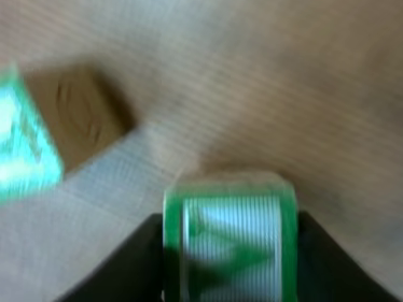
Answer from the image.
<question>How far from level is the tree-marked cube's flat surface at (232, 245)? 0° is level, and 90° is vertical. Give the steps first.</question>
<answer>Normal (right, down, forward): [-0.12, 0.08, -0.99]
Up: [-0.28, 0.33, -0.90]
Result: 18°.</answer>
